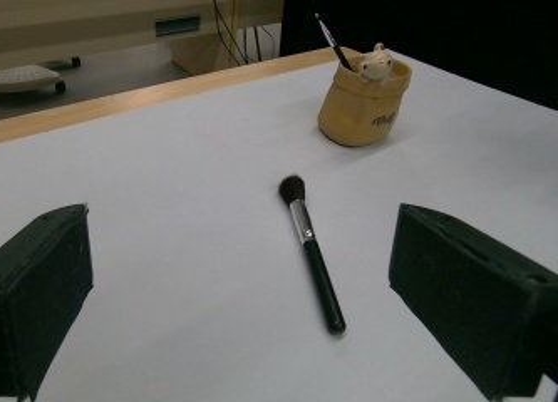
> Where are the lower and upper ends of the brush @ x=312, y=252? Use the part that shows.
x=339, y=334 and x=287, y=176
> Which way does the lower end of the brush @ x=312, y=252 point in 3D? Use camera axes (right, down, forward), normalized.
[0.18, 0.67, -0.72]
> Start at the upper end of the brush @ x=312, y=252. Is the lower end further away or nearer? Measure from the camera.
nearer
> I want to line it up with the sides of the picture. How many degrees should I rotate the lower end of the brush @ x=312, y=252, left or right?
turn it left by 18 degrees
